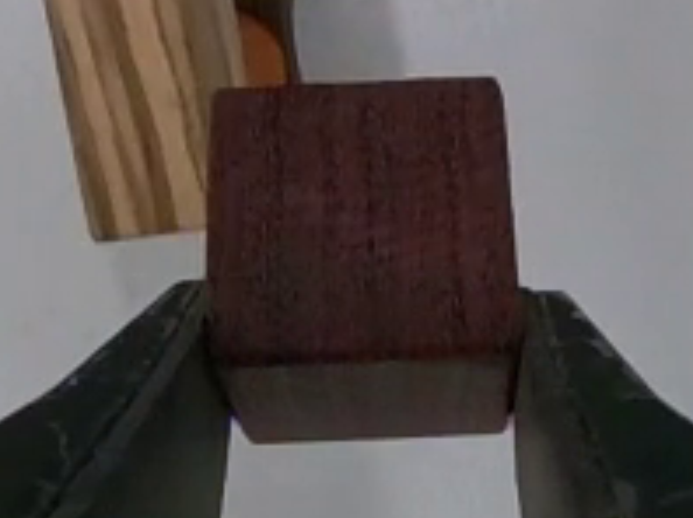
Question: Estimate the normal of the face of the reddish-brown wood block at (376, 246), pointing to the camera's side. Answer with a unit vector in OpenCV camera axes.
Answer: x=-0.06, y=-0.31, z=-0.95

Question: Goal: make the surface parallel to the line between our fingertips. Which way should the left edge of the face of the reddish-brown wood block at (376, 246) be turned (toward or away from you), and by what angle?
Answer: 0°.

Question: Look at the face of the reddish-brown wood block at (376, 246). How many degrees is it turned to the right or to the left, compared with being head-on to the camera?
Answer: 2° to the left.

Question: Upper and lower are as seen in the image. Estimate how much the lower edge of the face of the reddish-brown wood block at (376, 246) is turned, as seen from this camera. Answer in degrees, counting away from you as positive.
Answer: -19

